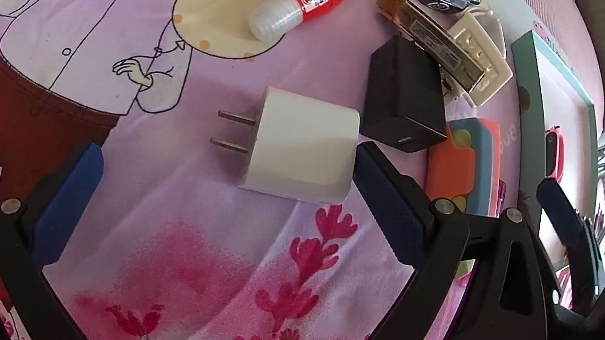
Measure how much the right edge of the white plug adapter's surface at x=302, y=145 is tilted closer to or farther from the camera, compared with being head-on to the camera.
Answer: farther from the camera by 18 deg
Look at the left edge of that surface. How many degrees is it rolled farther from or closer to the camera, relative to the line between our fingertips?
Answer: closer to the camera by 3 deg
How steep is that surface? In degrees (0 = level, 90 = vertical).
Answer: 6 deg
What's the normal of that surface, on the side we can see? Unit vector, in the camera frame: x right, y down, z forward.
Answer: (0.32, 0.00, -0.95)
